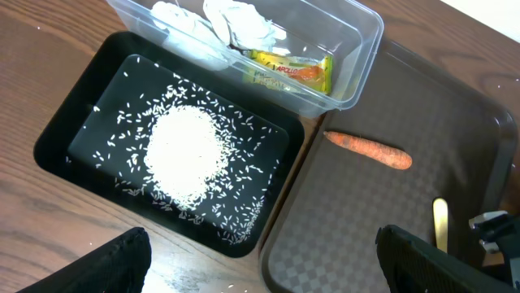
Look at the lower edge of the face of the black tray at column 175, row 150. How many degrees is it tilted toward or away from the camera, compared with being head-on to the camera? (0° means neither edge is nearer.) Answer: toward by 7 degrees
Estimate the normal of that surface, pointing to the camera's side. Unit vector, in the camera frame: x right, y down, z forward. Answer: [0.15, -0.14, -0.98]
